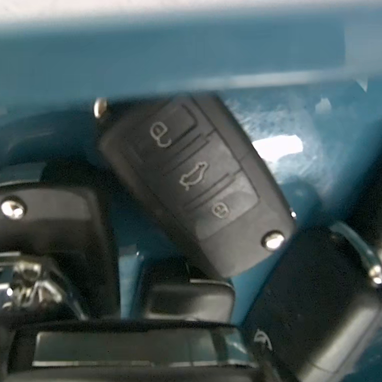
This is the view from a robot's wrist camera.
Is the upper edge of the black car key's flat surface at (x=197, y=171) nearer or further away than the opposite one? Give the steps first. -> Normal (right, down, forward): [0.18, 0.46, -0.87]
Result: Nearer
